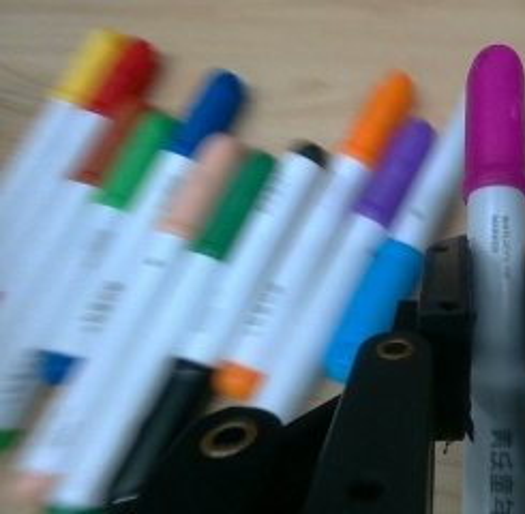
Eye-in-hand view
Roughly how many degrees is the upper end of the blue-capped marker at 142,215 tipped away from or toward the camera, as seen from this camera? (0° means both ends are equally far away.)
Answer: 14 deg away from the camera
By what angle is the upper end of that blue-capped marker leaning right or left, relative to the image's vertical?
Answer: 32 deg right
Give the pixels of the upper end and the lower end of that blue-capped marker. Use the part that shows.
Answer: 230,72 and 41,380
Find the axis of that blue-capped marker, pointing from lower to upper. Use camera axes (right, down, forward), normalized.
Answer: [0.40, -0.89, 0.24]
